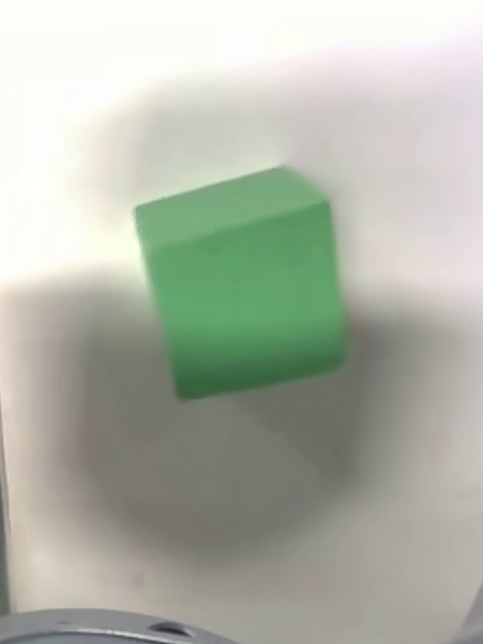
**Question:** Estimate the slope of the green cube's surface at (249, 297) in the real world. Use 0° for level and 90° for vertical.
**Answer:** 1 degree

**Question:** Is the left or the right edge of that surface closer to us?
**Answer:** Left

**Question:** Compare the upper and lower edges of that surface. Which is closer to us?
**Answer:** Upper

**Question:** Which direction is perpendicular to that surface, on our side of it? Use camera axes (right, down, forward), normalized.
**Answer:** (0.20, 0.36, -0.91)

